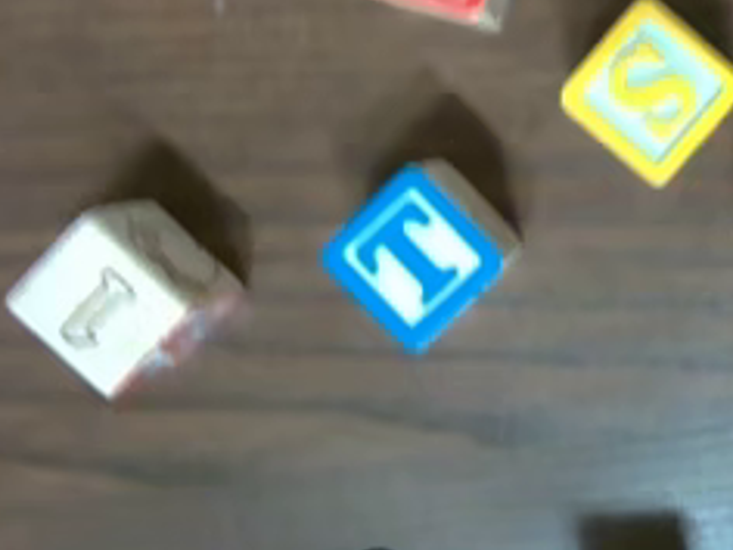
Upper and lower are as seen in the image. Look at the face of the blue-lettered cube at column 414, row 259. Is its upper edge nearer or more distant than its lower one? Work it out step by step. Normal (right, down, forward): (-0.28, 0.16, -0.95)
Result: Nearer
